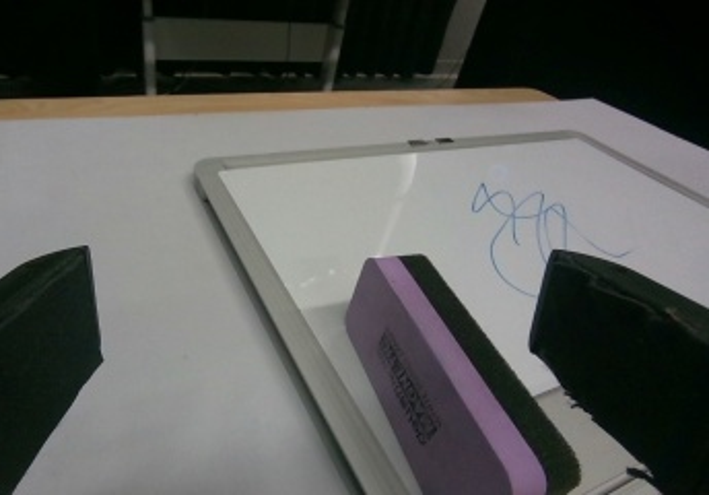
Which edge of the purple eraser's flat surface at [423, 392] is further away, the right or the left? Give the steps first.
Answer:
Normal (right, down, forward): [-0.89, 0.02, -0.46]
Result: Left.
